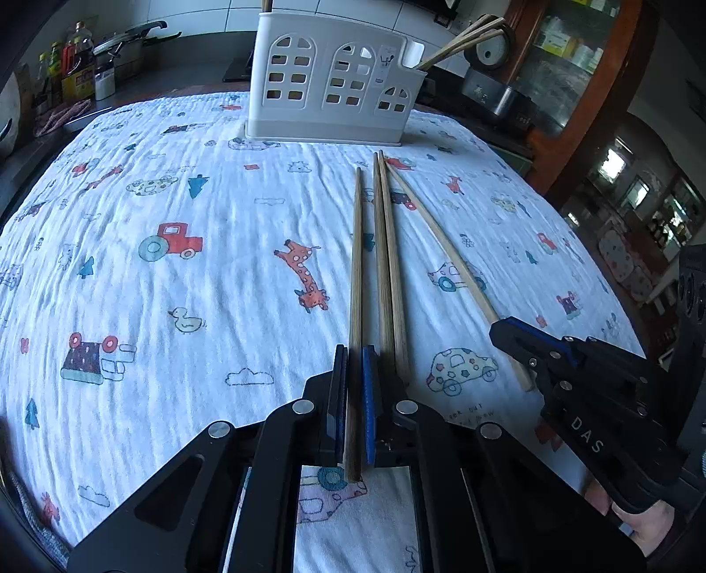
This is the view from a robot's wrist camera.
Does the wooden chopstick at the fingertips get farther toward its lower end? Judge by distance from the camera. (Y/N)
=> N
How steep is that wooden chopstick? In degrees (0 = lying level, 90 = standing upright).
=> 0 degrees
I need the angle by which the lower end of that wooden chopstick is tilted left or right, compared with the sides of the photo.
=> 1 degree left
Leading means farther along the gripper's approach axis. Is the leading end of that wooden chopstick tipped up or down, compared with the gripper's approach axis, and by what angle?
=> 37 degrees up
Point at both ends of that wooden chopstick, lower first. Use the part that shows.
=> (x=352, y=482) and (x=359, y=167)
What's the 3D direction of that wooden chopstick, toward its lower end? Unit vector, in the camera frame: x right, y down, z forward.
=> x=-0.03, y=0.79, z=-0.61
